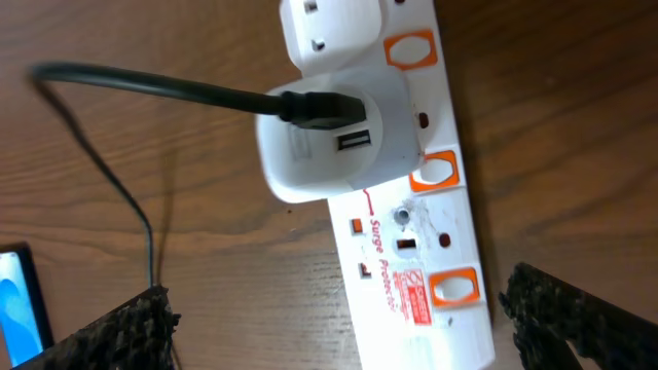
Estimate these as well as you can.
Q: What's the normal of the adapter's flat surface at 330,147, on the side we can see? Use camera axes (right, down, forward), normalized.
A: (-0.42, 0.12, -0.90)
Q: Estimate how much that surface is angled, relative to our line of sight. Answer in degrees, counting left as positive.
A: 25
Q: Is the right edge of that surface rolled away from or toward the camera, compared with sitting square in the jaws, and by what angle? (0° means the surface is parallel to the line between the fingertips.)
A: Toward the camera by 25°.
